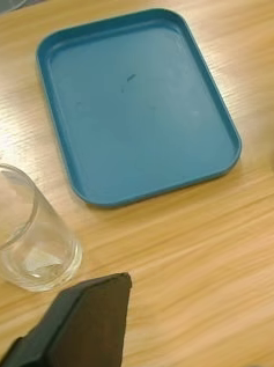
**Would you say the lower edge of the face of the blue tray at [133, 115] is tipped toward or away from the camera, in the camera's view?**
Toward.

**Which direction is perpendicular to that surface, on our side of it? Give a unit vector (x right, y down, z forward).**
x=-0.22, y=-0.57, z=-0.79

